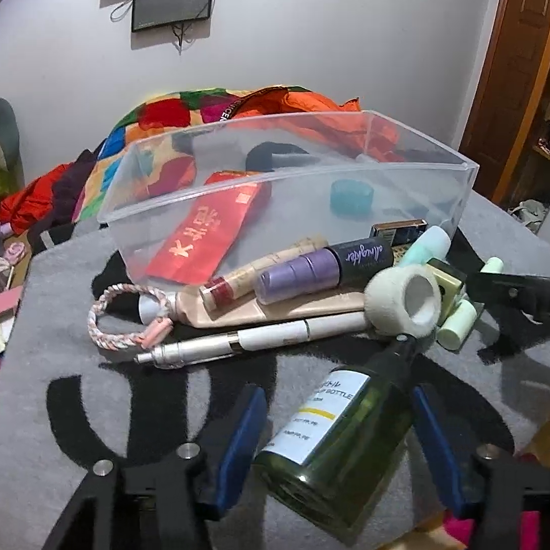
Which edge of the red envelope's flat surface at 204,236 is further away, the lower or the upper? the lower edge
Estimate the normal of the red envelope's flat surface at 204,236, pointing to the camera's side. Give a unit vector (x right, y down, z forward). [0.29, 0.66, -0.69]
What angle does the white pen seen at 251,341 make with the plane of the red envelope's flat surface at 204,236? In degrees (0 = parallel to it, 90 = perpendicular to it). 5°
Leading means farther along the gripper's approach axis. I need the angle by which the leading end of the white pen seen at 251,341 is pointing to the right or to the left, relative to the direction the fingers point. 70° to the right
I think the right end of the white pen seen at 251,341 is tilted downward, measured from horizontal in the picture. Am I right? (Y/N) N
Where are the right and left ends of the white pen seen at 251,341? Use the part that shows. 369,318 and 135,362
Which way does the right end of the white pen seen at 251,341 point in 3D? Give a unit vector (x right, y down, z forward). [0.98, -0.14, 0.14]
